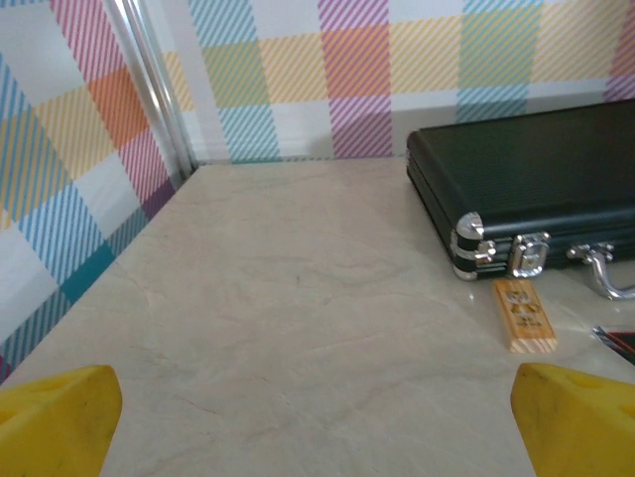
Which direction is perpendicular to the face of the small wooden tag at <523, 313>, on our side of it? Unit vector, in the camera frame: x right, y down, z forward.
(-0.14, -0.79, -0.60)
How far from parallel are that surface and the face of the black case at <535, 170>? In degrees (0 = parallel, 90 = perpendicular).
1°.
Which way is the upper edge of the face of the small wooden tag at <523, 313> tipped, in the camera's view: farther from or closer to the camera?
Farther.
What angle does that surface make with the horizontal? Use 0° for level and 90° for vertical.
1°.
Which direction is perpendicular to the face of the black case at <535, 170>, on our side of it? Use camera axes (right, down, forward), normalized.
(-0.13, -0.79, -0.60)
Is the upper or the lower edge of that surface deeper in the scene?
Upper.
